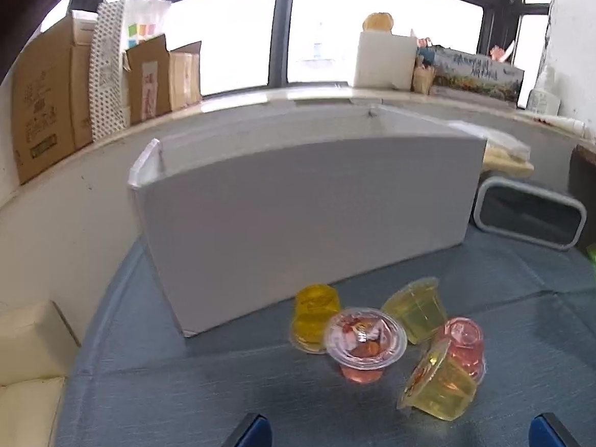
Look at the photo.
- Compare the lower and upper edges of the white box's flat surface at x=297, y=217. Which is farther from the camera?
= Lower.
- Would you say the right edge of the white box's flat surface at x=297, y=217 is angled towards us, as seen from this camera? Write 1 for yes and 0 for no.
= 0
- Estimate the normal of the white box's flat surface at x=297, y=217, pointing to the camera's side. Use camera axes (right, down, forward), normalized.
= x=0.36, y=0.39, z=-0.85
